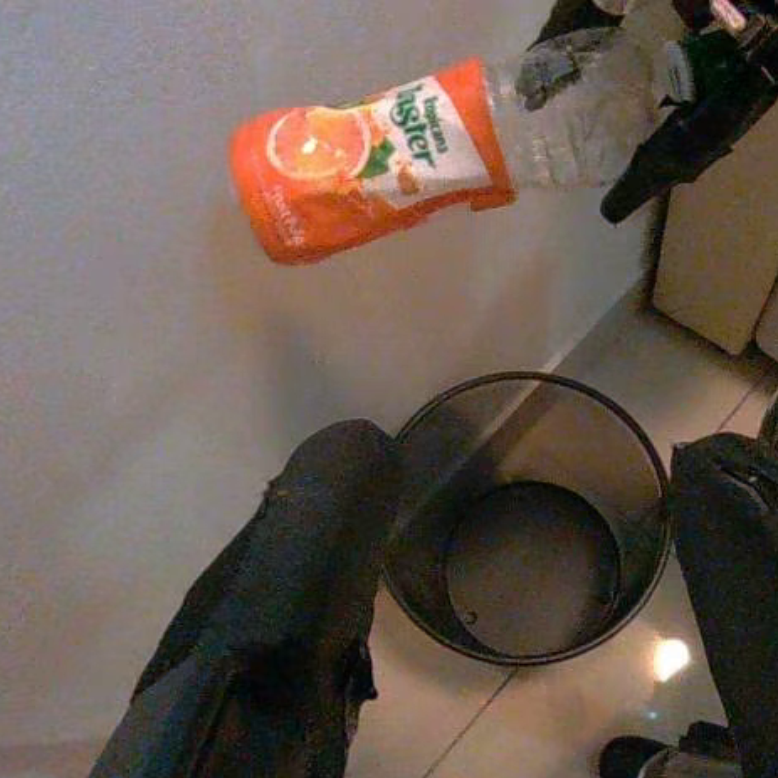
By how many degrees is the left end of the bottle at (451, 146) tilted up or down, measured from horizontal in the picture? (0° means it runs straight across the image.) Down by 17°.
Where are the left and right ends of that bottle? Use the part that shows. (244, 209) and (668, 83)
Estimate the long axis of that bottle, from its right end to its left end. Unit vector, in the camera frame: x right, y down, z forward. (-0.94, 0.25, 0.23)
